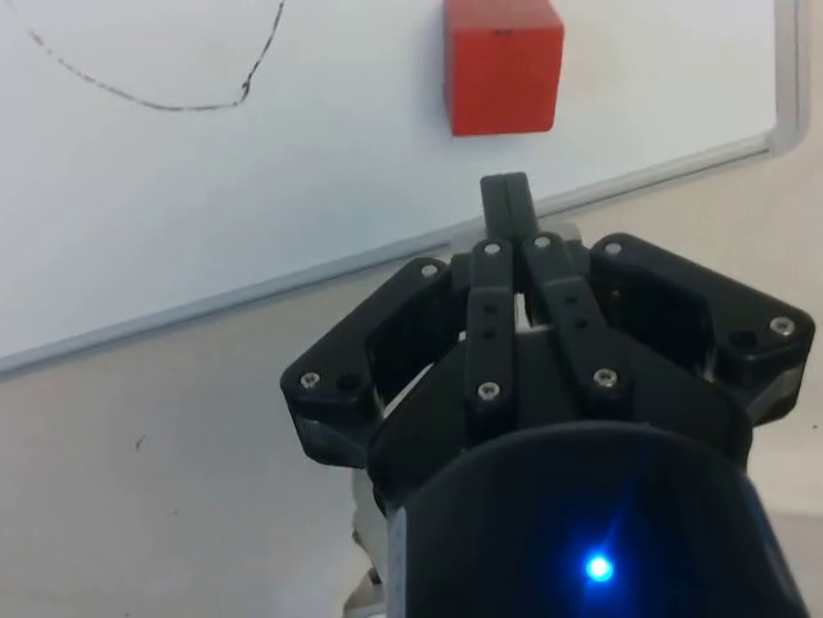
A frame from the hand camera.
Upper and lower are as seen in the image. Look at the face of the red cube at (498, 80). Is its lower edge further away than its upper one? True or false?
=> true
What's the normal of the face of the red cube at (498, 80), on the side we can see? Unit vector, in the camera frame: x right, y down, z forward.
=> x=0.05, y=0.62, z=-0.79
